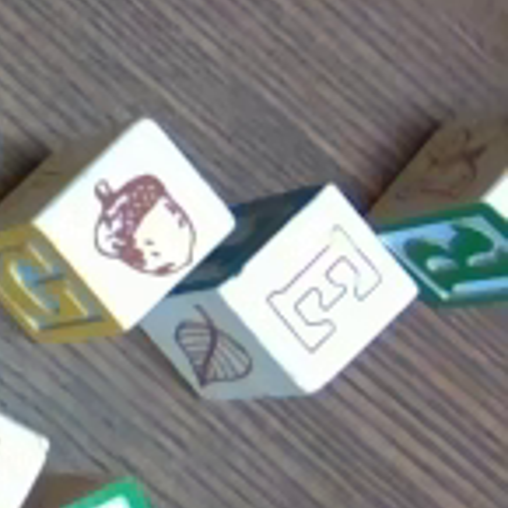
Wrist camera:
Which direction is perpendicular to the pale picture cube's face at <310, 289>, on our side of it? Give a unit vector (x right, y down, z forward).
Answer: [0.63, -0.09, -0.77]
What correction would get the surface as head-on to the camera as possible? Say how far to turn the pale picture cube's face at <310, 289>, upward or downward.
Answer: Turn it 5 degrees down.
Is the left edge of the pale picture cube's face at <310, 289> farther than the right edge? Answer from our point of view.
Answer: Nope.
